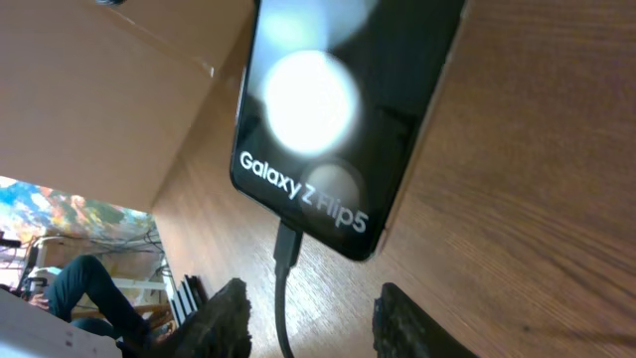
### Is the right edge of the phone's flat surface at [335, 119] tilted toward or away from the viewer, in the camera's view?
Toward.

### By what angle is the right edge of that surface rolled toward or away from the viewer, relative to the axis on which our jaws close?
31 degrees toward.

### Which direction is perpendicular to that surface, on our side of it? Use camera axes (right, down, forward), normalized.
(-0.51, 0.16, -0.85)

